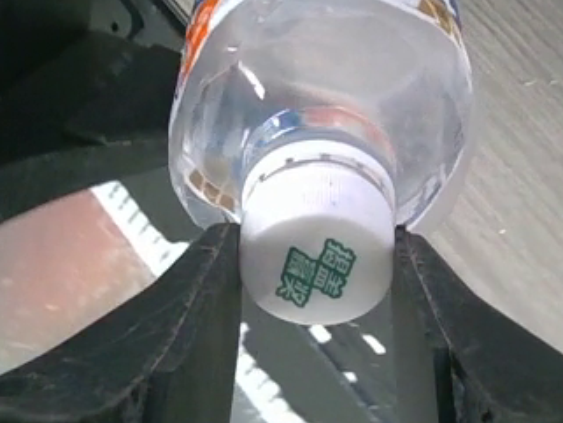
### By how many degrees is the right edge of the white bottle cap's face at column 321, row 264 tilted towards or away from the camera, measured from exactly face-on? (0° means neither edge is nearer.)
towards by 4 deg

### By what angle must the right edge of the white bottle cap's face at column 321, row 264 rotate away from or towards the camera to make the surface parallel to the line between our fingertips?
turn it away from the camera by 2 deg

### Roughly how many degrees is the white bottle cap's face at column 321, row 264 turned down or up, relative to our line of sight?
down by 36 deg

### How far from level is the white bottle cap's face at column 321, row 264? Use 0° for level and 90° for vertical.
31 deg

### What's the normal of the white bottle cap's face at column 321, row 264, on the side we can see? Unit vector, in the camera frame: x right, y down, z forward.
[-0.10, 0.53, -0.84]

